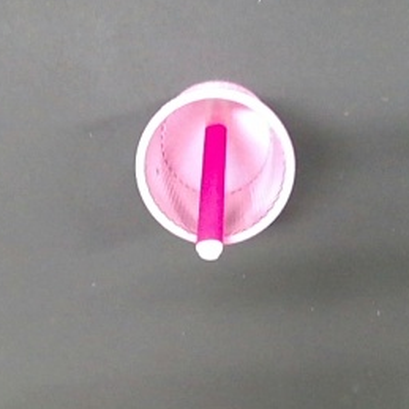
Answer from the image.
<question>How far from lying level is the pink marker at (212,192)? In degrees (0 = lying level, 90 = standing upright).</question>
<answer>55 deg</answer>
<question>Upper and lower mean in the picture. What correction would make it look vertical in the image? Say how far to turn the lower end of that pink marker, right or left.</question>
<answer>turn it right by 3 deg</answer>
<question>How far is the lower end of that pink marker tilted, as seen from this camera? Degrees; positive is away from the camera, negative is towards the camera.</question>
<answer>-41</answer>
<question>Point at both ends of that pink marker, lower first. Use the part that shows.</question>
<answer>(208,259) and (215,123)</answer>
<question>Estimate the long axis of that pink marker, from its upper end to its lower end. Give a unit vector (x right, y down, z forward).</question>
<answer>[-0.05, 0.77, -0.63]</answer>
